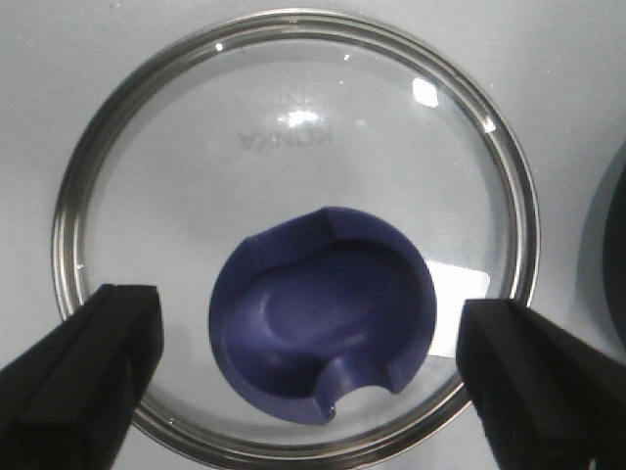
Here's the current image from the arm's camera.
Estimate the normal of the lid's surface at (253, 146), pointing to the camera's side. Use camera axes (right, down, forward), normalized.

x=0.09, y=0.22, z=-0.97

